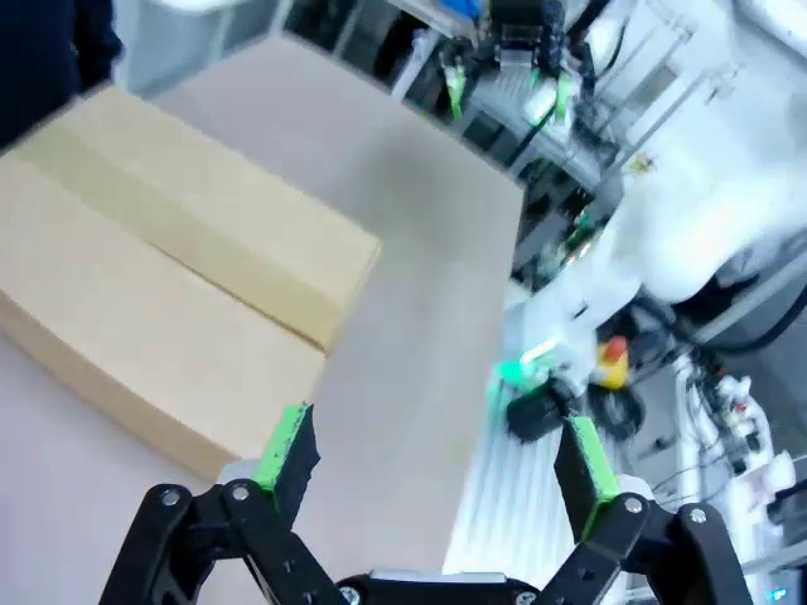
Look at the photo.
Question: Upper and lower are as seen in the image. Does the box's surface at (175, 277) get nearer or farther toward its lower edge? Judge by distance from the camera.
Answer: nearer

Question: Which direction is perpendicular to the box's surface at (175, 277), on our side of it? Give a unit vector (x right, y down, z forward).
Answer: [0.46, -0.52, -0.72]

